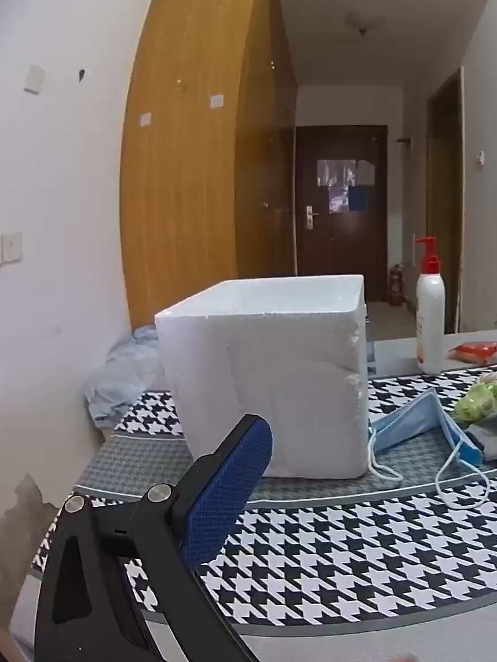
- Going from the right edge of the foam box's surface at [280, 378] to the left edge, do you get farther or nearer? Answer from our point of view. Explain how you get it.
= Normal (right, down, forward): (-0.32, 0.31, -0.90)
Result: Farther.
